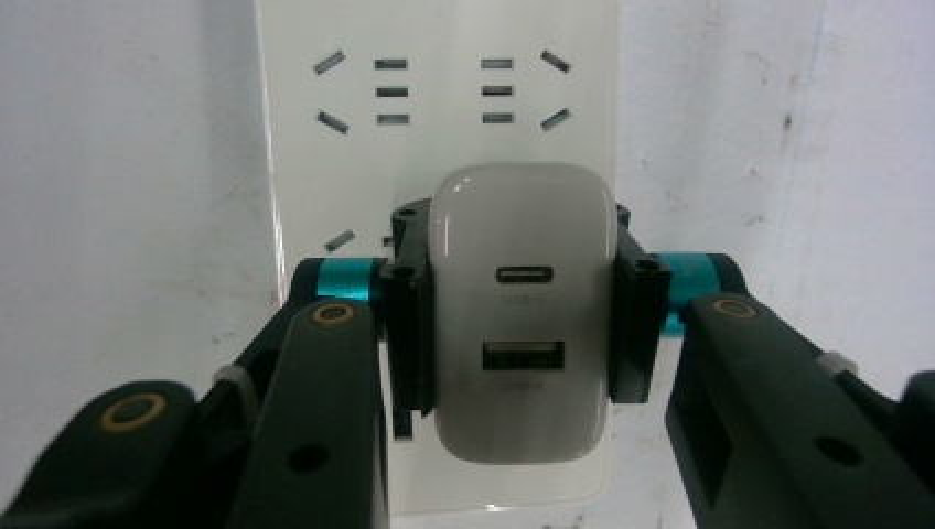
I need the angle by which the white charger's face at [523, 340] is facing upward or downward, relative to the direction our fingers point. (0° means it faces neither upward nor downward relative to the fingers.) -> 9 degrees up
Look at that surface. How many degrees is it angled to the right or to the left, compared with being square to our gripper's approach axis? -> 0 degrees
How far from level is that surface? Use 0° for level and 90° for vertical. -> 4 degrees
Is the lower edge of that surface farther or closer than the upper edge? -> farther
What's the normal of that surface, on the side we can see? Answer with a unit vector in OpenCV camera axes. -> [0.00, 0.16, -0.99]
